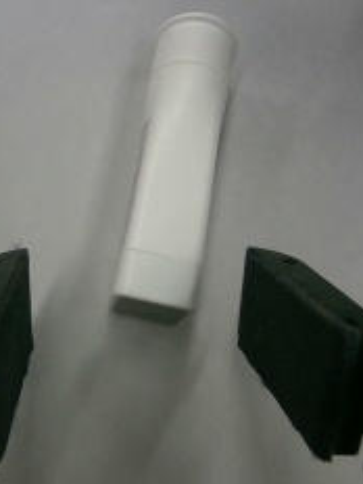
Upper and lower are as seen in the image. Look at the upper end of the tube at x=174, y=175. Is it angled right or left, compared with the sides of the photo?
right
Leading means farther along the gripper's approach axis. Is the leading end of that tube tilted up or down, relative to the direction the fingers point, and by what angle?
up by 50 degrees
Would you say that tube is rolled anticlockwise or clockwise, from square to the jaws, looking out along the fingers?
clockwise
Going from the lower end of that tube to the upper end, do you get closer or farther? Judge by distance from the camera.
farther
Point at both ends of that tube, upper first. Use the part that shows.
x=202, y=13 and x=149, y=320
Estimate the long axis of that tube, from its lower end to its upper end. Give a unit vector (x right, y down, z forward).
[0.14, -0.90, 0.42]
